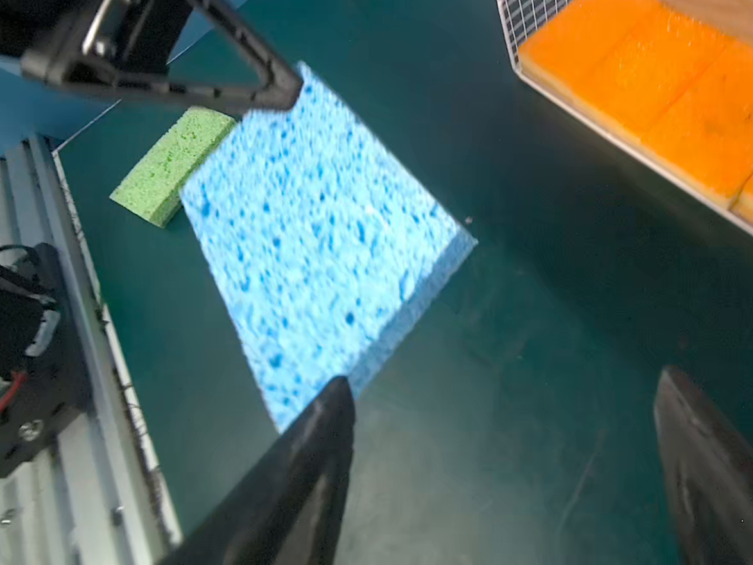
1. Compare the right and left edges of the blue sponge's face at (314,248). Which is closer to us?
right
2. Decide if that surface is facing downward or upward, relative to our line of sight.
up
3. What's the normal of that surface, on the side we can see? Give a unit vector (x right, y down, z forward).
x=-0.58, y=-0.17, z=-0.79
